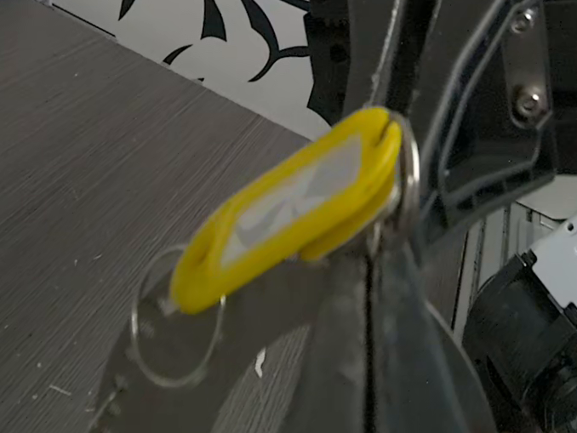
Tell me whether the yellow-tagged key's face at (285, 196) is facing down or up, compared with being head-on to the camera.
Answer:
Up.
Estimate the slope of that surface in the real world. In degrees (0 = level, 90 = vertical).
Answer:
47 deg.
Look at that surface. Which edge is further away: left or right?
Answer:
The left edge.
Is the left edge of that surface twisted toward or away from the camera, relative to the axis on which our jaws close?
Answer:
Away from the camera.
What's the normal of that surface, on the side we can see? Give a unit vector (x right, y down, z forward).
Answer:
(-0.56, -0.60, -0.58)
